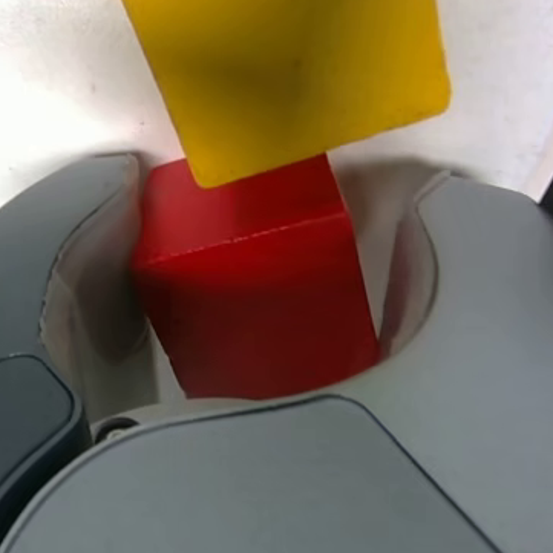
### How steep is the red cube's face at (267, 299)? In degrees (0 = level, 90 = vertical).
3°

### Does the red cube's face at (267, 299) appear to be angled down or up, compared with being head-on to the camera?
down

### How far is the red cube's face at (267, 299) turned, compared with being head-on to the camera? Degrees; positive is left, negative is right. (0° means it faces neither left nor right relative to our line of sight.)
-8

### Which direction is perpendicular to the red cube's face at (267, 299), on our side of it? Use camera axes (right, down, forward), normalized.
(0.12, 0.60, -0.79)

